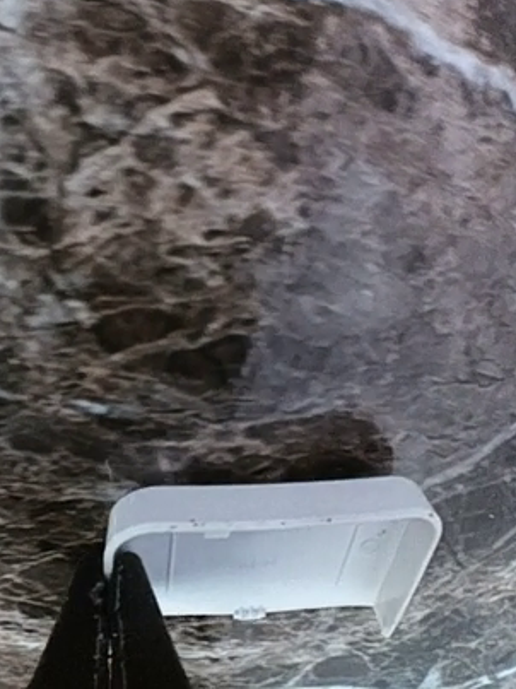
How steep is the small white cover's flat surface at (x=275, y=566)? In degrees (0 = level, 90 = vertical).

3°

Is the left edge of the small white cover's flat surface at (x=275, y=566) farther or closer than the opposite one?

closer

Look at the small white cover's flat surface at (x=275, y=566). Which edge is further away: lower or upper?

the lower edge

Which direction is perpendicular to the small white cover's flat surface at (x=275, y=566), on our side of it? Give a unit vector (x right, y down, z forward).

[0.23, 0.47, -0.85]

